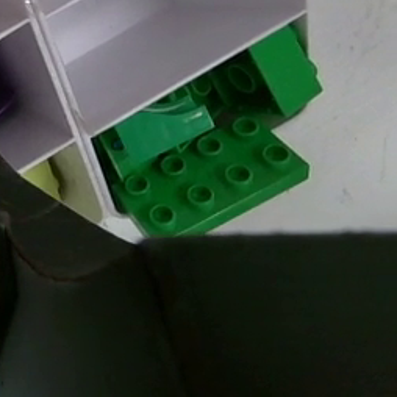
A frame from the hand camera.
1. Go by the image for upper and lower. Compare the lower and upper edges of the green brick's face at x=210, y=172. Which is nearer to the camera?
lower
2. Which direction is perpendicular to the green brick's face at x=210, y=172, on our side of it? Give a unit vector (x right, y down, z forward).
[0.03, -0.46, -0.89]
